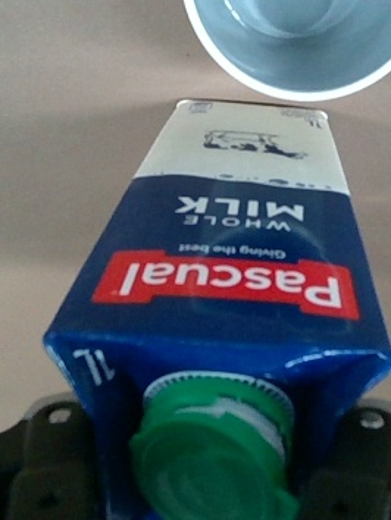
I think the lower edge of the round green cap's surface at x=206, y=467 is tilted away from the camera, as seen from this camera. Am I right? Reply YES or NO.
YES
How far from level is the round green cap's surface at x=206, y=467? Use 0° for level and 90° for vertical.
11 deg.
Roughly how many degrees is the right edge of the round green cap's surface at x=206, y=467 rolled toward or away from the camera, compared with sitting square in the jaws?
8 deg toward.
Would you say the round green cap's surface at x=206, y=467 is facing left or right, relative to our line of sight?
Left.
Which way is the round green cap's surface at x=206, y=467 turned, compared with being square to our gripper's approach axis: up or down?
Down.
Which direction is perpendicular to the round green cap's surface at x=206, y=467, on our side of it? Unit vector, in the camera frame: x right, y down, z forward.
[-0.25, 0.41, -0.88]
